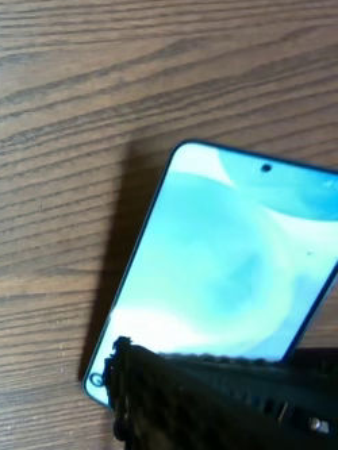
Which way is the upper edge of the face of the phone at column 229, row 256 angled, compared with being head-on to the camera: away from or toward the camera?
Toward.
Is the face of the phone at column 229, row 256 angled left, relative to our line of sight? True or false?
False.
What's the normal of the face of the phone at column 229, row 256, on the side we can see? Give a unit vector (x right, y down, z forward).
[0.32, 0.36, -0.88]
